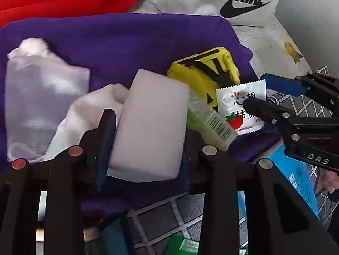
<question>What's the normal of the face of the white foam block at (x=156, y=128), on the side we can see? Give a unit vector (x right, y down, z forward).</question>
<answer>(0.24, -0.37, -0.90)</answer>
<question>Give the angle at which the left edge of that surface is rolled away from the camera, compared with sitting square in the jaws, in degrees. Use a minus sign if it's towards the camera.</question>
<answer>-6</answer>
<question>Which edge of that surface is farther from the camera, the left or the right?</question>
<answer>The right edge.</answer>
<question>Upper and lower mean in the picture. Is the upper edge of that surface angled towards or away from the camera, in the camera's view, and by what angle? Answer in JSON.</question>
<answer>{"direction": "away", "degrees": 22}</answer>
